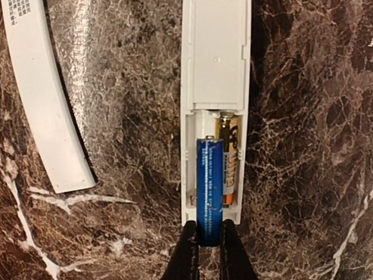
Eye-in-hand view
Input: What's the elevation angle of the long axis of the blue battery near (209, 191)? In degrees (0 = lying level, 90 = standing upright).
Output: 7 deg
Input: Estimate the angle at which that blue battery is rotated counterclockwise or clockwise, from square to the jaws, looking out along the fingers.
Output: 1 deg clockwise
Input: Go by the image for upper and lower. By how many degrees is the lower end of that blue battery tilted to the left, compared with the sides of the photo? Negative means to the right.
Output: 0
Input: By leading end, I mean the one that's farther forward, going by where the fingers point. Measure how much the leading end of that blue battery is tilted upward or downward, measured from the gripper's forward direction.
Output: 66 deg upward
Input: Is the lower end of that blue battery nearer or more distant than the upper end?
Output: more distant
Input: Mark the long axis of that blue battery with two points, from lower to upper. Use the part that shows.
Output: (209, 246) and (210, 136)
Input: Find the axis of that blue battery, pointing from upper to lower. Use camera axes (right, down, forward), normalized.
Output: x=0.01, y=0.98, z=0.18
